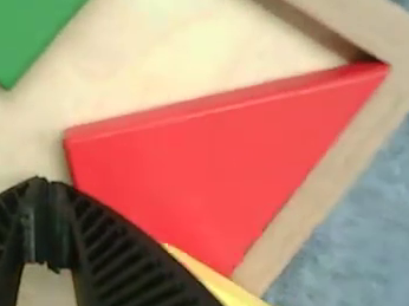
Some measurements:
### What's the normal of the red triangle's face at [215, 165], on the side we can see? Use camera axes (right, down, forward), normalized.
[0.19, 0.41, -0.89]

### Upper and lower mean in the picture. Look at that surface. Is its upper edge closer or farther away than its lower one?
Closer.

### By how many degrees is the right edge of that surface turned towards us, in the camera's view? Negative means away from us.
-13

